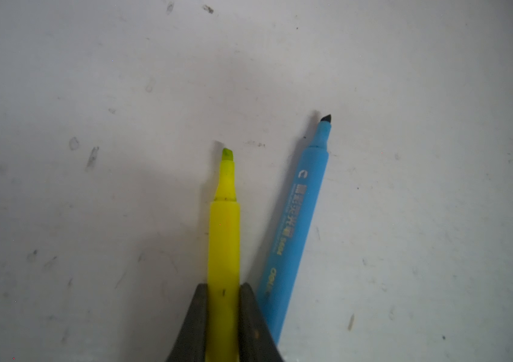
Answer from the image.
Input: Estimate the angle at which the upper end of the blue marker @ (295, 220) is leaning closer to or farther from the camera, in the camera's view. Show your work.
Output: Ends: upper (327, 114); lower (261, 334)
Axis, lower to upper (right, down, forward): [0.34, -0.89, 0.30]
Result: 14° farther.
